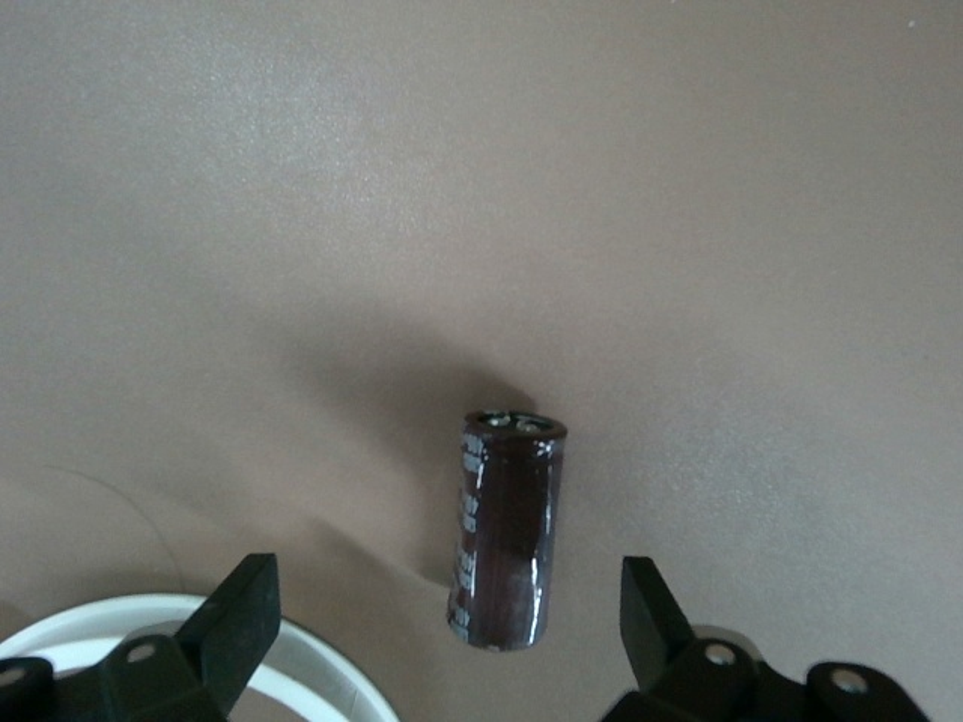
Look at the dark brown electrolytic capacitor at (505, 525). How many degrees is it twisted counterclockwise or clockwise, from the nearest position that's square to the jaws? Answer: Clockwise by 5°.
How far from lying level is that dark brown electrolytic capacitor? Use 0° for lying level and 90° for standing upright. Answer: 2°.
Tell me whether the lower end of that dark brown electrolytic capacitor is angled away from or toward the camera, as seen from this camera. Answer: Away.
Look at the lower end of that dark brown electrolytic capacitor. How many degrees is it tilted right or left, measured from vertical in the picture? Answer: Left by 4°.
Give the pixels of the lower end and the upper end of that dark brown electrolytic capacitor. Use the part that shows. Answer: (495, 650) and (513, 411)
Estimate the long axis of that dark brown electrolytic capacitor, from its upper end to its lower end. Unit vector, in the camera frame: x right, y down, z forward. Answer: x=-0.06, y=0.98, z=0.17
